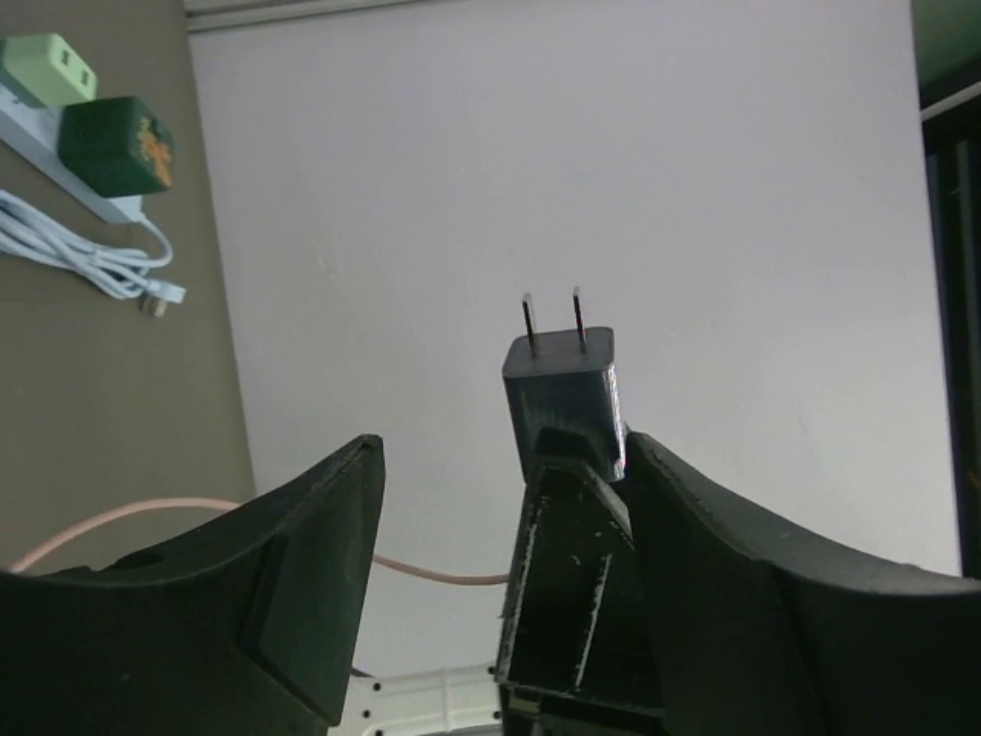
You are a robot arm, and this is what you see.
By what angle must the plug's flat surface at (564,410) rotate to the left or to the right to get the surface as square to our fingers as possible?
Turn it to the right by 8 degrees.

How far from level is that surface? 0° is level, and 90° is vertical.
80 degrees.

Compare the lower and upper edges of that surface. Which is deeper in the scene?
The lower edge.

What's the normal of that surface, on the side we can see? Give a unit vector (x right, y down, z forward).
(-0.16, 0.42, -0.89)

